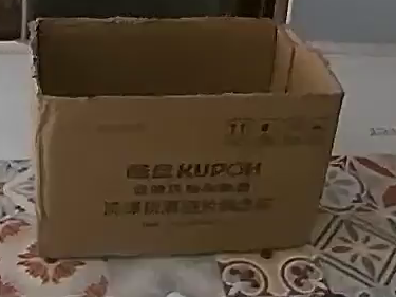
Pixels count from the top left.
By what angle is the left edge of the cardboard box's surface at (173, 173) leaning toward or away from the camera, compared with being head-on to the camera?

toward the camera by 9°

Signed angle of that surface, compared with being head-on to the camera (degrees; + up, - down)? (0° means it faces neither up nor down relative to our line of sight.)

-36

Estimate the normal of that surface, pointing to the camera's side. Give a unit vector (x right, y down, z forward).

x=0.16, y=0.55, z=-0.82

